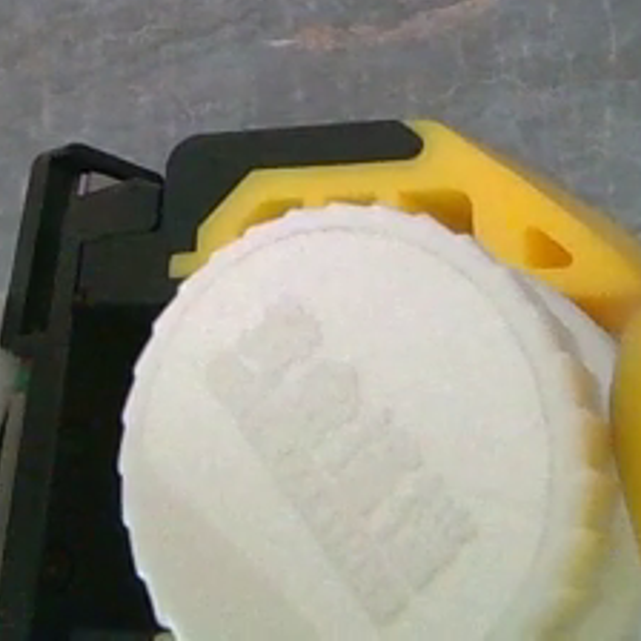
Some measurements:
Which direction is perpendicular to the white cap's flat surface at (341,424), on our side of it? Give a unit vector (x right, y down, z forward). (-0.34, -0.24, -0.91)
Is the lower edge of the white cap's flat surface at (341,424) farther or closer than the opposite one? closer
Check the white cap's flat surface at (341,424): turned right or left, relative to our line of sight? left
